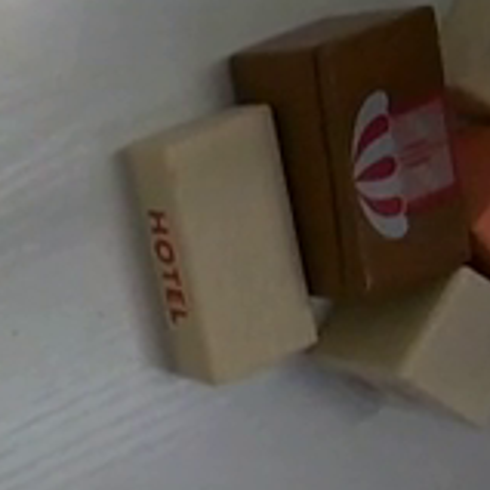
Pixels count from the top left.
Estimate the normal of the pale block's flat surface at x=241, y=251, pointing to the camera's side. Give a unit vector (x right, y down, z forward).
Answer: (0.60, 0.10, -0.79)
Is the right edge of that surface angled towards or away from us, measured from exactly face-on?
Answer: Away
